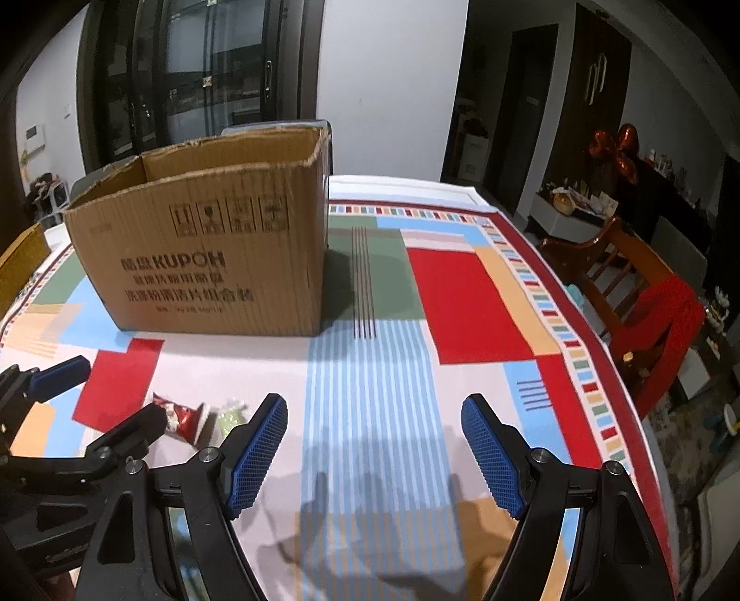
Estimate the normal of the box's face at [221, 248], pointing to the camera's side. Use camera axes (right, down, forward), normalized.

[0.05, 0.70, -0.72]

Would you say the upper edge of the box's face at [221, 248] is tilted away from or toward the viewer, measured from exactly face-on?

toward

